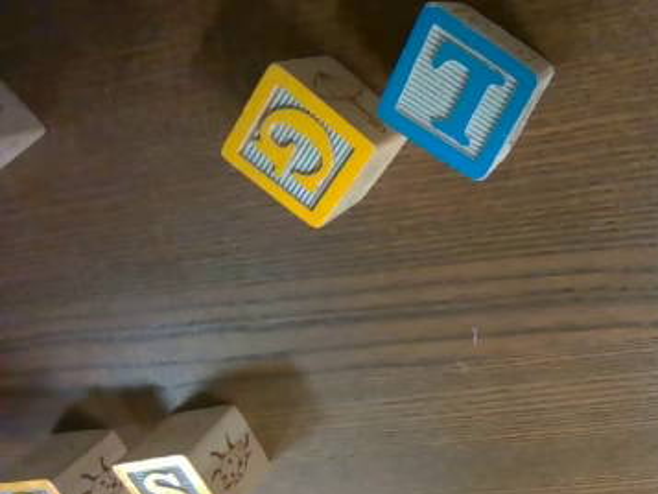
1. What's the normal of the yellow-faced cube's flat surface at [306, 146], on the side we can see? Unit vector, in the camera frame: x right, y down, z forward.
(-0.44, 0.33, -0.83)
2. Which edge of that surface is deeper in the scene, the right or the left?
the left edge
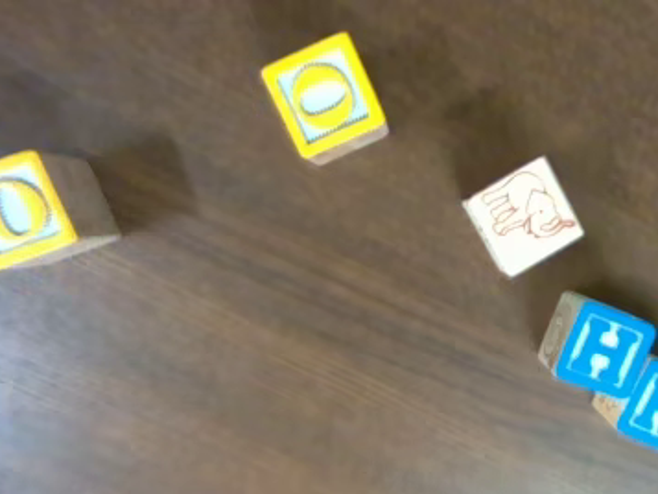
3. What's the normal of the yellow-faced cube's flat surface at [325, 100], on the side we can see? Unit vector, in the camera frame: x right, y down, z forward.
(-0.16, 0.05, -0.99)
